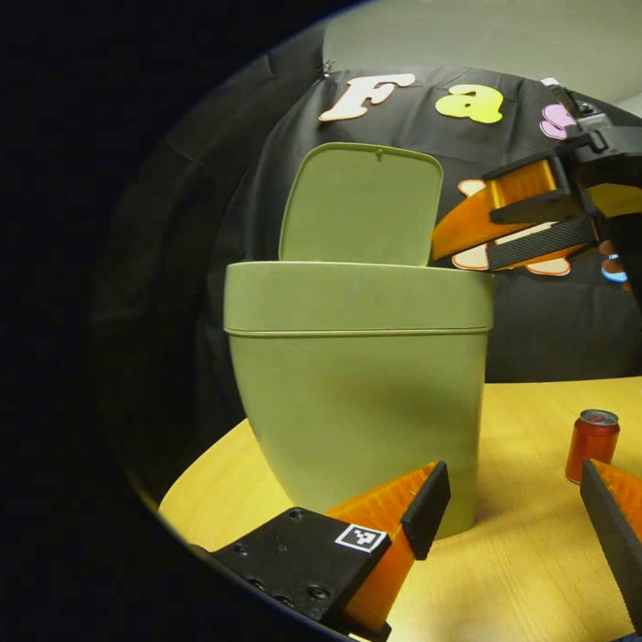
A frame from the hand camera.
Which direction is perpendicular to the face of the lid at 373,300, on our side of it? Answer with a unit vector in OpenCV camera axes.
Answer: (-0.07, 0.19, -0.98)
